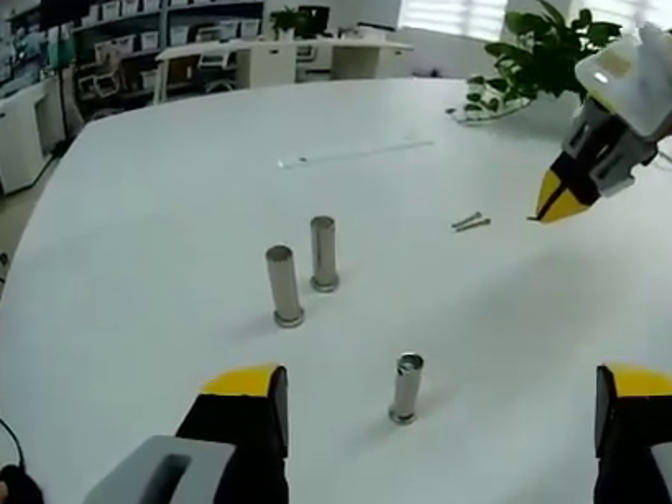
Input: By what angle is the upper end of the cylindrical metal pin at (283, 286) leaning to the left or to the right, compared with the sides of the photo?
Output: 9° to the left
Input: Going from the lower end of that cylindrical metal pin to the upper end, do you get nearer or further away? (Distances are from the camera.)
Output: nearer
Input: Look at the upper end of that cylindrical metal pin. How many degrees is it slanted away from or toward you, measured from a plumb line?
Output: 1° away from me
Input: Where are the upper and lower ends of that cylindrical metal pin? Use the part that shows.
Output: (278, 246) and (291, 327)
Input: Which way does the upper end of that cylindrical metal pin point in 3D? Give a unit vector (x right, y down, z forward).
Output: x=-0.01, y=-0.80, z=-0.60
